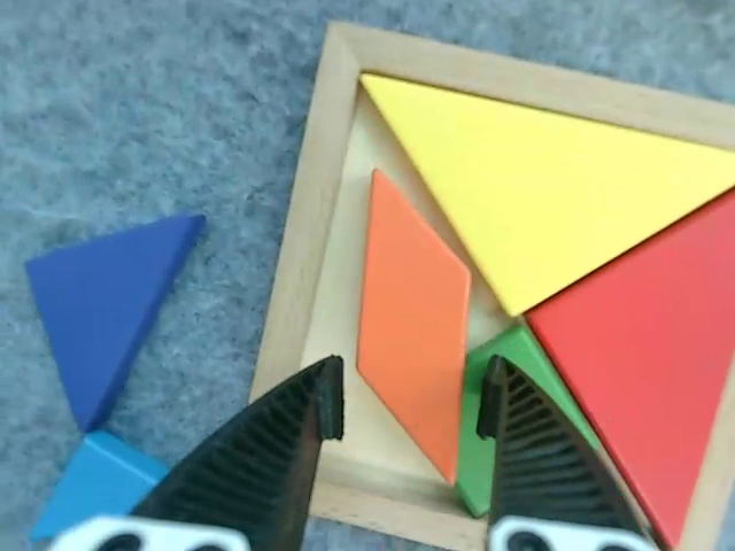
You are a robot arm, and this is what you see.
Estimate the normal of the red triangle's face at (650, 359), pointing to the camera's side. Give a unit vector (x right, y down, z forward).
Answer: [-0.07, 0.05, -1.00]
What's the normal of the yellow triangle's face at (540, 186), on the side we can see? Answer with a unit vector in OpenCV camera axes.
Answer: [-0.08, 0.05, -1.00]
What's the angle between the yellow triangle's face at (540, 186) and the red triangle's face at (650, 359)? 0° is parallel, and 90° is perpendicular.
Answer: 0 degrees
